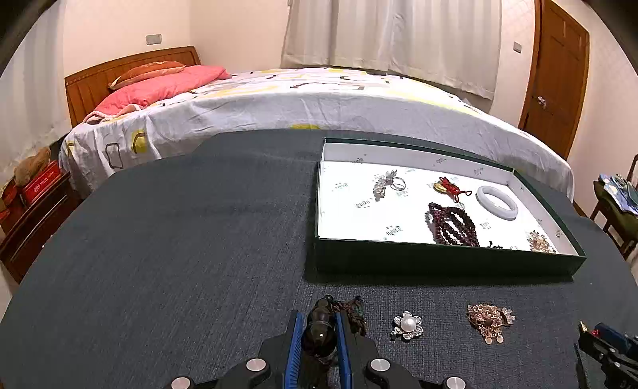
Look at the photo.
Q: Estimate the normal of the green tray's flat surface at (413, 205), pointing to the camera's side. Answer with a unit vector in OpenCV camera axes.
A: (0.01, -0.85, -0.53)
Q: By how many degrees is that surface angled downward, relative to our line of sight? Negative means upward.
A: -58
